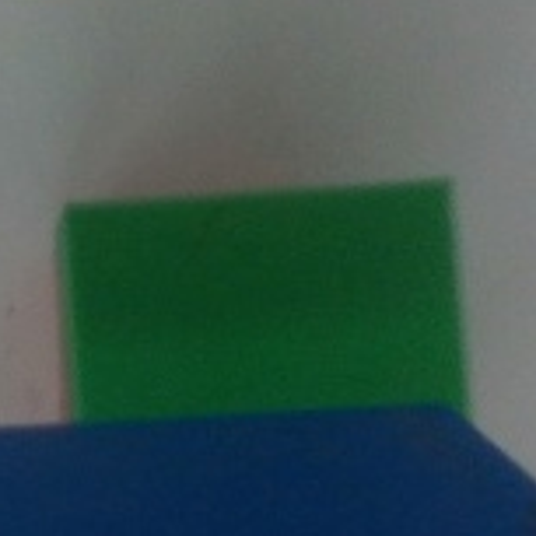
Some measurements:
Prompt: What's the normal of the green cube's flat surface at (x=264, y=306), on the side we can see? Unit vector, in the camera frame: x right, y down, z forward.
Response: [0.14, -0.05, -0.99]

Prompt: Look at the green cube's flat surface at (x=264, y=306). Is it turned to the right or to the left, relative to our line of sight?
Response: Right.

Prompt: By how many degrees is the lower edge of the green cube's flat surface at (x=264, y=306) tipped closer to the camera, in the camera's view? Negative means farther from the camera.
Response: 1

